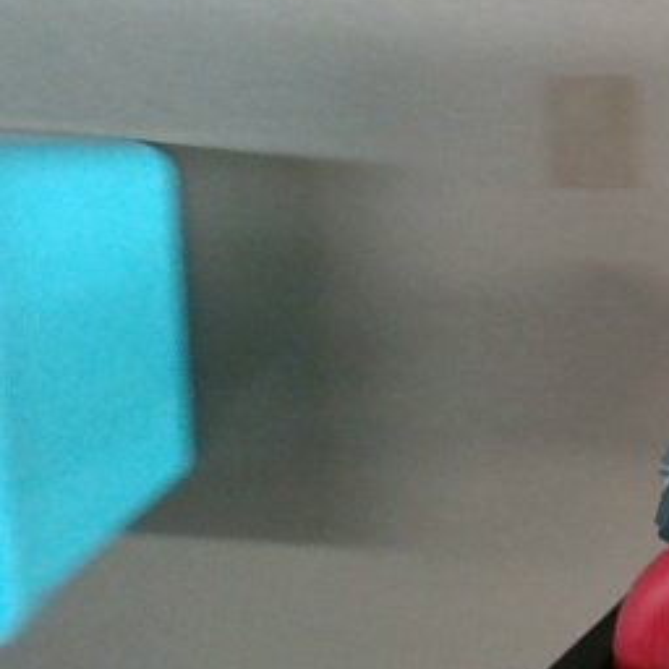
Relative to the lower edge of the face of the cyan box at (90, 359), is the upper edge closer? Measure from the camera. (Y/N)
Y
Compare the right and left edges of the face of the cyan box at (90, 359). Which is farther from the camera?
Right
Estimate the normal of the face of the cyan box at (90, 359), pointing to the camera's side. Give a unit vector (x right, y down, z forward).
x=0.91, y=0.08, z=-0.40
